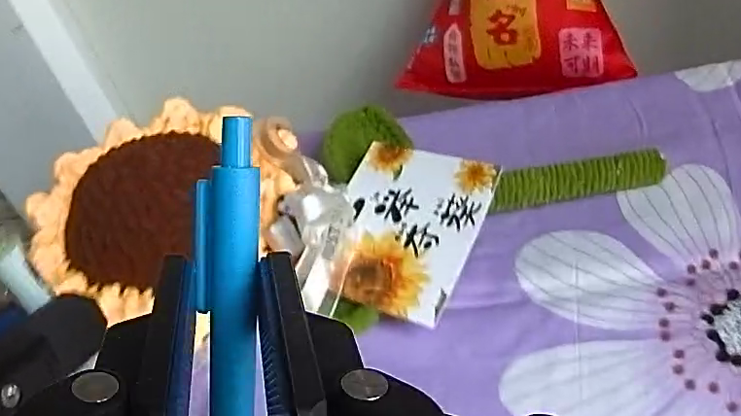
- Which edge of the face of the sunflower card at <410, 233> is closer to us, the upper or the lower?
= Lower.
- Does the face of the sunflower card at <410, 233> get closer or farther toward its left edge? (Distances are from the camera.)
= Farther.
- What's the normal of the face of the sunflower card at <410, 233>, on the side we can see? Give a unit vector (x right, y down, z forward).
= [-0.18, -0.60, -0.78]
